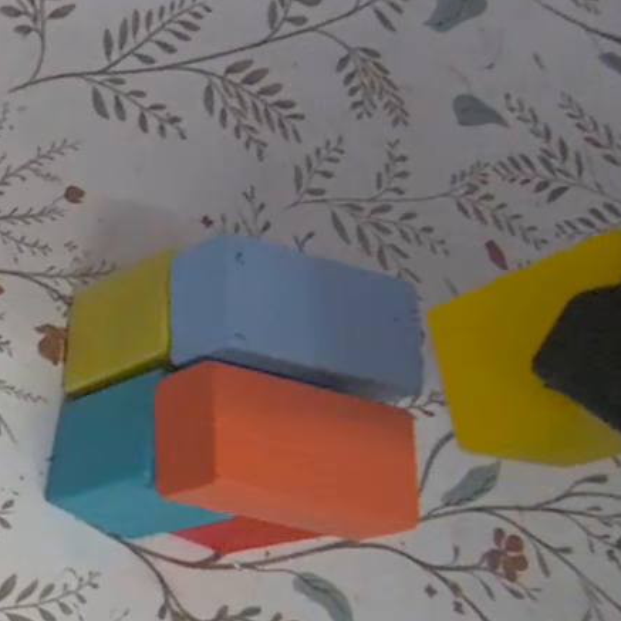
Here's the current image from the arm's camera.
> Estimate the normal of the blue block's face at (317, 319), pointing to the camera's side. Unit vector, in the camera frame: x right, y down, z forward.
[0.79, -0.29, -0.54]
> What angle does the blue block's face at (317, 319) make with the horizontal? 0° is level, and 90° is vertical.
1°
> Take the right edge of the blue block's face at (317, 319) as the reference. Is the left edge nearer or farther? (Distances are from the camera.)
nearer
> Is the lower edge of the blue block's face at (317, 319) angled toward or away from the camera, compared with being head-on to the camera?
toward the camera
